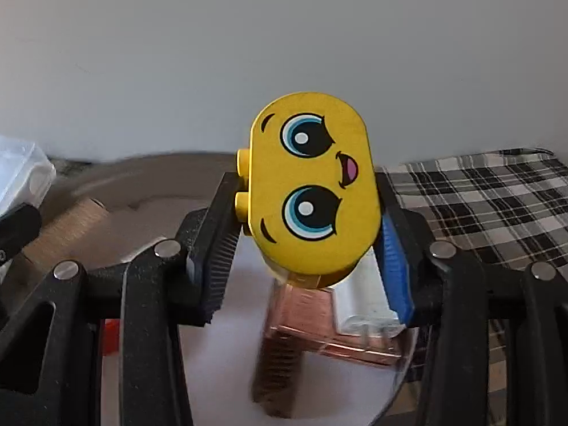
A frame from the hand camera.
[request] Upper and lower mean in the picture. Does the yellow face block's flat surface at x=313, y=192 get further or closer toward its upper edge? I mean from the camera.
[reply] further
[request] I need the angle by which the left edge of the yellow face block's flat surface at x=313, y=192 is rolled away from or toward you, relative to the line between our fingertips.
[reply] toward me by 1 degree
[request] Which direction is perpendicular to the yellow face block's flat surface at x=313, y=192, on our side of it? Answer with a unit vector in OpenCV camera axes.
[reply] x=-0.01, y=-0.34, z=-0.94
